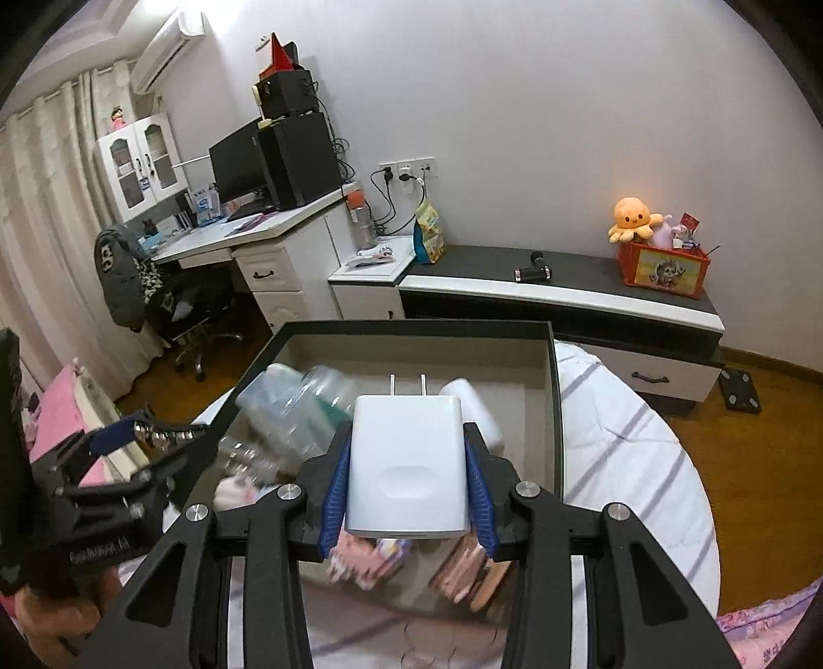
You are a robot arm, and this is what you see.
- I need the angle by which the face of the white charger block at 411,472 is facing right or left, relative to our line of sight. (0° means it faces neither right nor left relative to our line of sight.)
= 2° right
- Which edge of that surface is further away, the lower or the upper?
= upper
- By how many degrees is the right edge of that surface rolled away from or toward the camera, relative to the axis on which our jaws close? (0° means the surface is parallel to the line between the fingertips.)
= 1° away
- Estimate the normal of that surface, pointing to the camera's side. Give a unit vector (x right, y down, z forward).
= [0.03, -0.59, -0.80]
